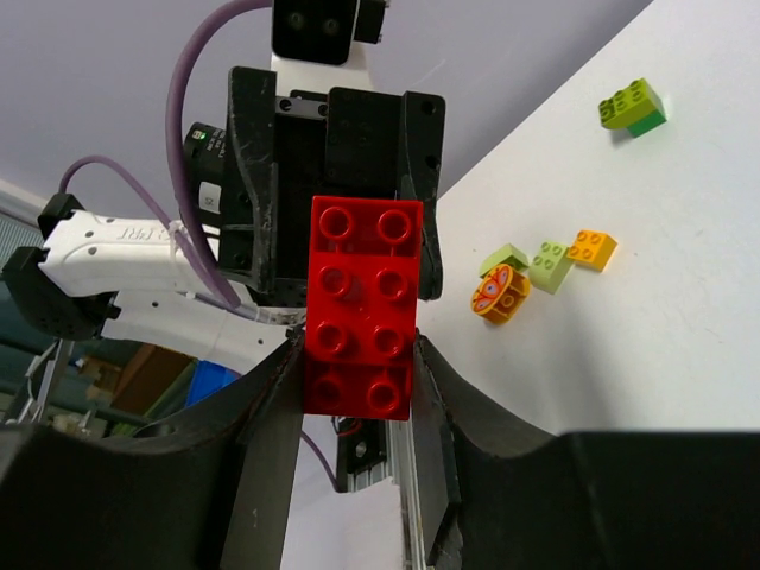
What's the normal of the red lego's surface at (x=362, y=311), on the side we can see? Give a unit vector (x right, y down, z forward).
[0.01, 0.00, -1.00]

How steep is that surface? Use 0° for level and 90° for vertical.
62°

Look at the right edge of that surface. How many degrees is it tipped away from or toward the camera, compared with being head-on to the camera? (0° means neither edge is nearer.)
2° toward the camera

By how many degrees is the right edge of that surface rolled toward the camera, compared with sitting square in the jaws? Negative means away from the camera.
0

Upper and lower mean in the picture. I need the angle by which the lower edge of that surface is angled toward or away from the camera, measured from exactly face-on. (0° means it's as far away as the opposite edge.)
3° away from the camera

